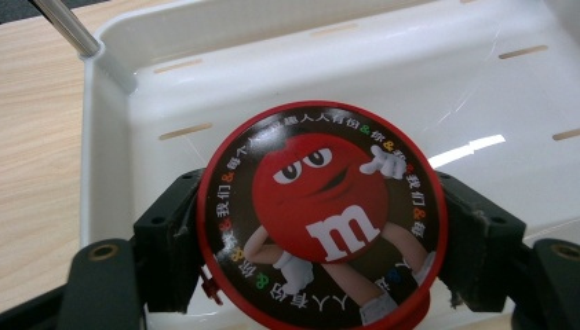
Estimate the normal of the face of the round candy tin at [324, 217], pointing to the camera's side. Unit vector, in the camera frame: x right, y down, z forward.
[0.00, -0.42, -0.91]

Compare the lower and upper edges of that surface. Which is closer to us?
lower

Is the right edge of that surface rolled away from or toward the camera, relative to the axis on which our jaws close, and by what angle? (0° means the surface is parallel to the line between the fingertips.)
0 degrees

